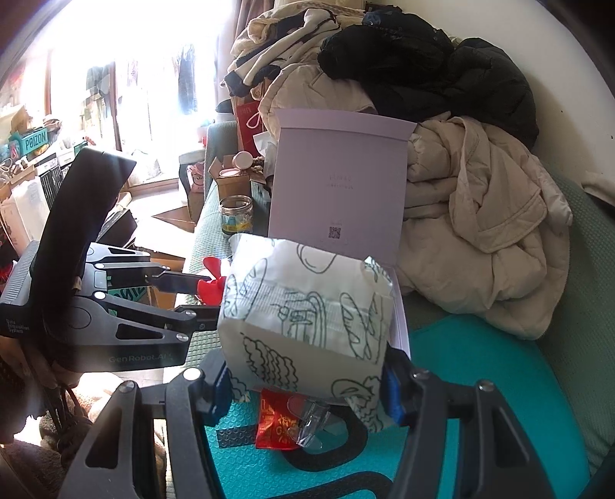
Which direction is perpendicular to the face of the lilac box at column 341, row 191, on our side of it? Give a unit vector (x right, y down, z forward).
x=-0.12, y=0.12, z=-0.99
